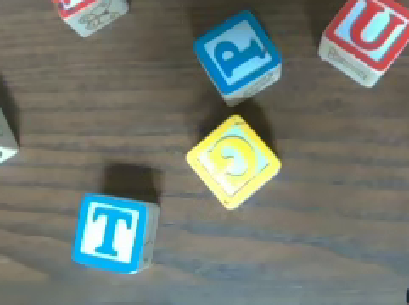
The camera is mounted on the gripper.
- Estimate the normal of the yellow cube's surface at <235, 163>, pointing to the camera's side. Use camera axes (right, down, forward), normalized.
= x=-0.09, y=-0.07, z=-0.99
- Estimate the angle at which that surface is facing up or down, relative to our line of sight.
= 3 degrees up
